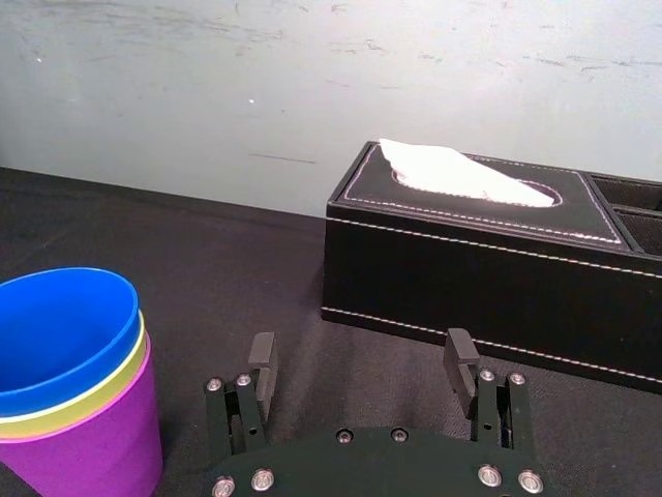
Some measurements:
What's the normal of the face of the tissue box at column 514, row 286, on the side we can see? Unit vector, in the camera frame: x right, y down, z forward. (-0.28, 0.53, -0.80)
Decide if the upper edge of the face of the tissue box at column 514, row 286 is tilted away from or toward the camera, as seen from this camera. Toward
